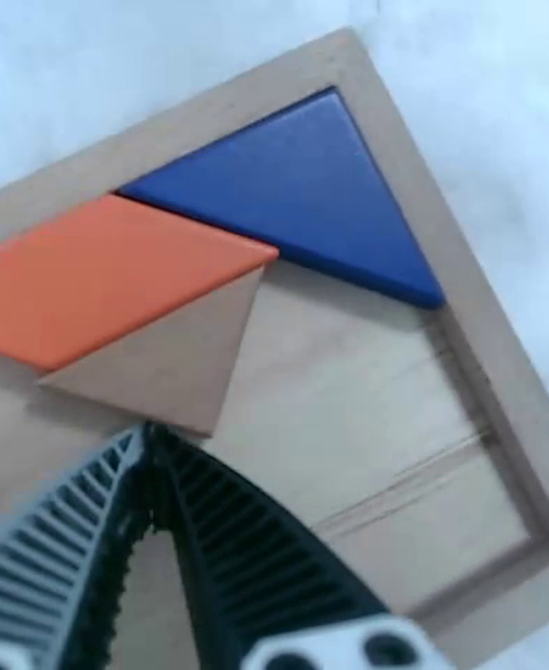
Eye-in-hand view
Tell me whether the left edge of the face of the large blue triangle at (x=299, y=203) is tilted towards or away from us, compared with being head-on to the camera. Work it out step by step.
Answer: Normal (right, down, forward): (0.23, -0.08, -0.97)
Result: towards
